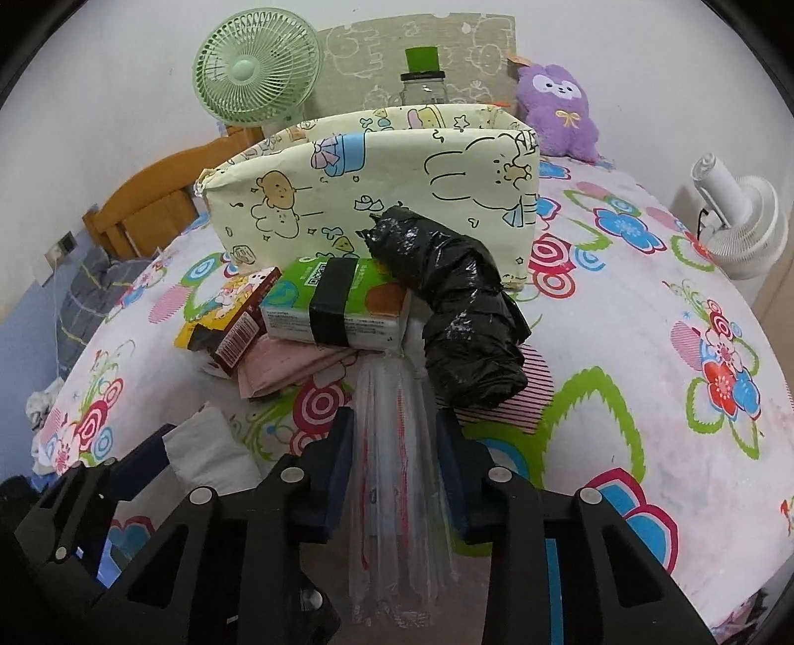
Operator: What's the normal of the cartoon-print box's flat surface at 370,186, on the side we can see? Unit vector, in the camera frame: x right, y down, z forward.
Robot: (-0.12, 0.73, -0.67)
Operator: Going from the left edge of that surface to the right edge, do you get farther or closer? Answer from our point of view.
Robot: Closer
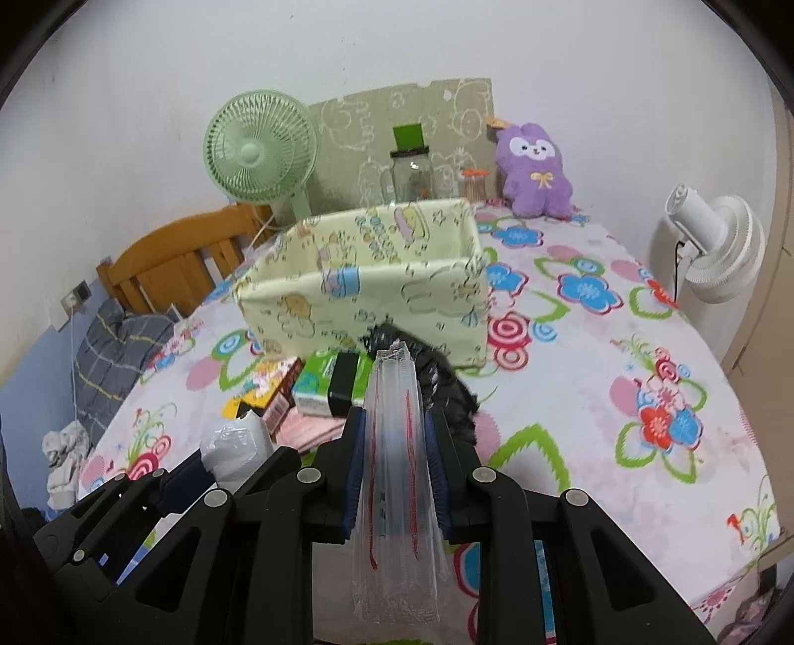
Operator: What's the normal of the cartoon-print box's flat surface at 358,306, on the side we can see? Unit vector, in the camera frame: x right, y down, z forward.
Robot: (-0.10, 0.62, -0.77)
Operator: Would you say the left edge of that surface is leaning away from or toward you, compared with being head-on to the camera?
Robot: Away from me
